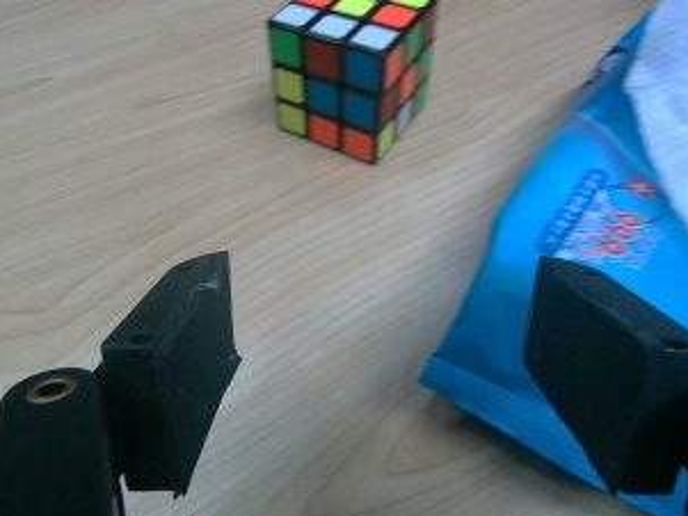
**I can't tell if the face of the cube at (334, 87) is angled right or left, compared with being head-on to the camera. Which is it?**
Left.

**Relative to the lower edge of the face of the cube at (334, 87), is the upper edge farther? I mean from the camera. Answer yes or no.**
No.

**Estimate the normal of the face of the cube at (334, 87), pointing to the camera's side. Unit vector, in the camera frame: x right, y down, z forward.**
(-0.46, 0.69, -0.56)

